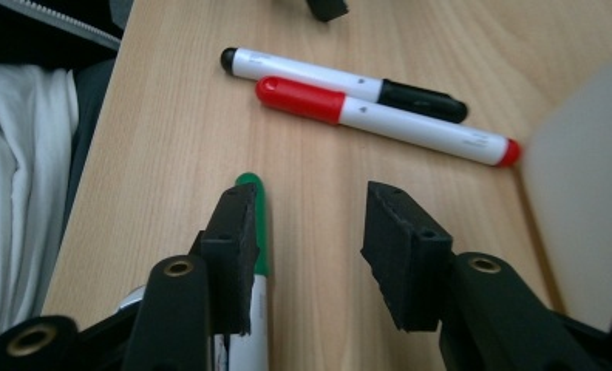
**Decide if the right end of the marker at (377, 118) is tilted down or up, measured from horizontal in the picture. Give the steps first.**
Ends: right (518, 156); left (256, 86)
Result: Down

